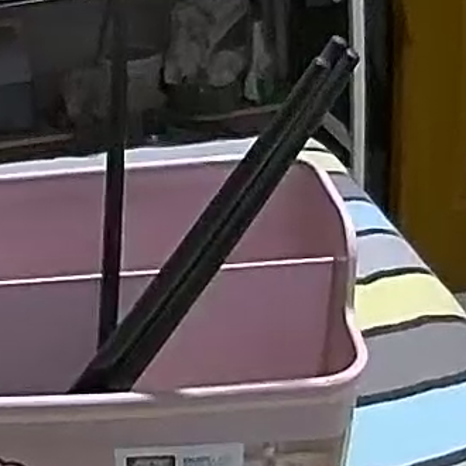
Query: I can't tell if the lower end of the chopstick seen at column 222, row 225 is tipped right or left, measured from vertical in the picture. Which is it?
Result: Left
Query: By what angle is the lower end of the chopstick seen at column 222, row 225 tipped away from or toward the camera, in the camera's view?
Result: Away from the camera by 25 degrees
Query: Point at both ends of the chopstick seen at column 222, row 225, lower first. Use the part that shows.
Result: column 88, row 404 and column 348, row 44
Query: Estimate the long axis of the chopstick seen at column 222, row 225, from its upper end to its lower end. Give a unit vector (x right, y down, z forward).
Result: x=-0.55, y=0.73, z=0.40
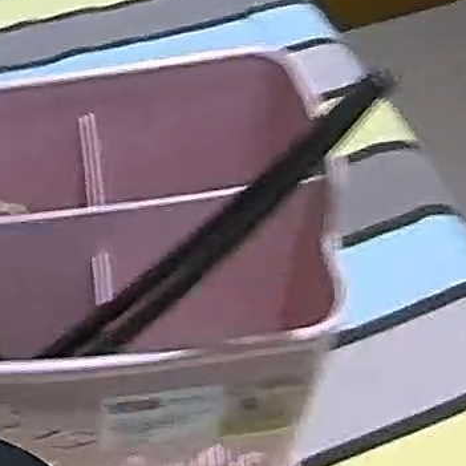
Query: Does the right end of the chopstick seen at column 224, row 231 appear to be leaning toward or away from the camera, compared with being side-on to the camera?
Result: Toward the camera
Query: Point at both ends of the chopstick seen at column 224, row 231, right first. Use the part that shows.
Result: column 385, row 75 and column 49, row 373
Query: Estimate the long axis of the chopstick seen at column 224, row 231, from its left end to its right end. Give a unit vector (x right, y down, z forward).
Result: x=0.62, y=-0.51, z=-0.59
